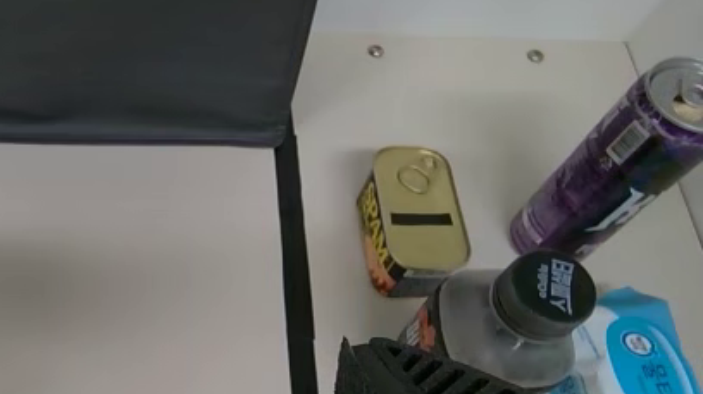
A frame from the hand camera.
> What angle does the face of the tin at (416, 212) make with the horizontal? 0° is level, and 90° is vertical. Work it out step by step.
Normal (right, down, forward): (0.28, -0.57, -0.78)
Up: (0.27, -0.57, -0.78)
Result: 1°
